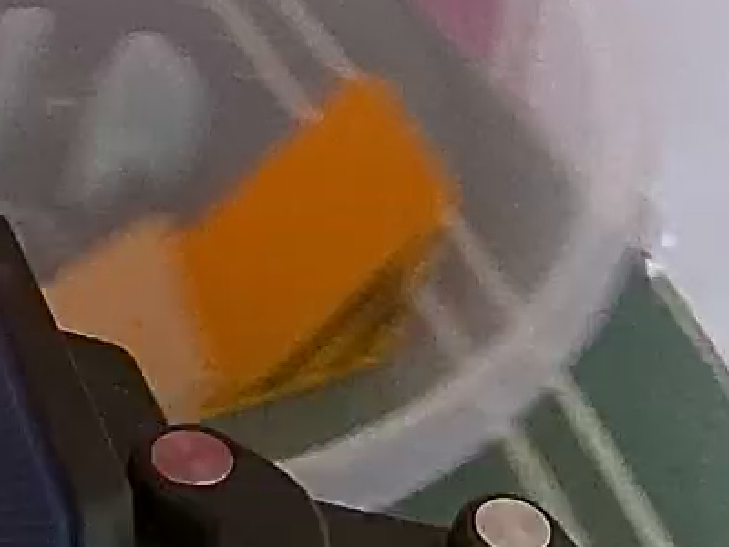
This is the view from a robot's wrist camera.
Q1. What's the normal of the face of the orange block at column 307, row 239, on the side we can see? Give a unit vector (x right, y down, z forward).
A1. x=-0.20, y=-0.12, z=-0.97

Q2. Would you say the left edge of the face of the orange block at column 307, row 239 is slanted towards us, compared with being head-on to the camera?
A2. No

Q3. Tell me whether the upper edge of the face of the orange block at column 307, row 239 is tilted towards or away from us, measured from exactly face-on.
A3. Away from us

